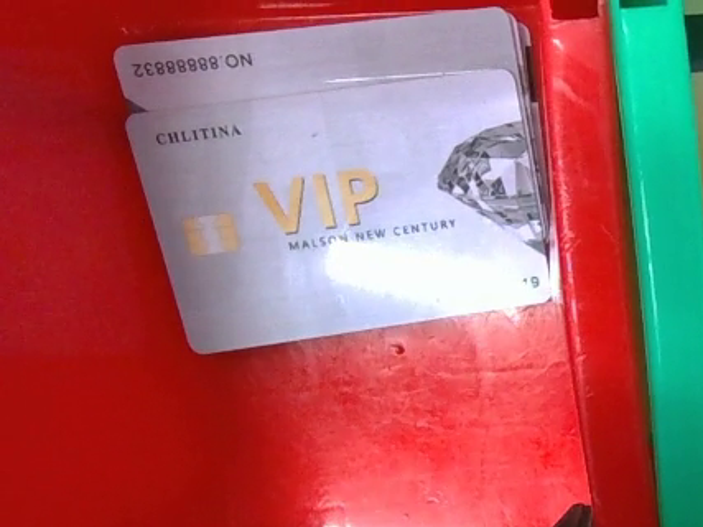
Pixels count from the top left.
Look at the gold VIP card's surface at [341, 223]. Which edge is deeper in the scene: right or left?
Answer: the left edge
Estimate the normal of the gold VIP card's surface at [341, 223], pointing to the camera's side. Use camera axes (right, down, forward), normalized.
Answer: (-0.35, -0.01, -0.94)
